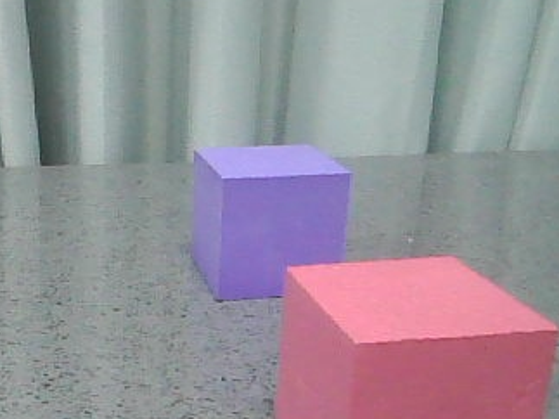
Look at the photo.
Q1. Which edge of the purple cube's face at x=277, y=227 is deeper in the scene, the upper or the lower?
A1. Lower

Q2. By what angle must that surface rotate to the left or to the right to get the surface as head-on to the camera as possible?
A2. Turn it 18° left

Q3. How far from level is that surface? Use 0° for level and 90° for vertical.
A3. 89°

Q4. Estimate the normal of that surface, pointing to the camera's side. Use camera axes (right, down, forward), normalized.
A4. (0.29, 0.31, -0.90)

